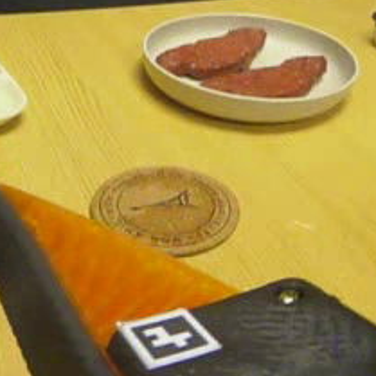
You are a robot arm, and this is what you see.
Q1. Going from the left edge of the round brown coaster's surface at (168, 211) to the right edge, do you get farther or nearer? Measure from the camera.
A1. farther

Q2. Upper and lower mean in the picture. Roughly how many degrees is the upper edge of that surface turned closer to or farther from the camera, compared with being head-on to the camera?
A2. farther by 48°

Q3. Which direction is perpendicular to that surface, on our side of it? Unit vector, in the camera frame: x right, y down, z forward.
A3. (0.14, -0.76, -0.63)

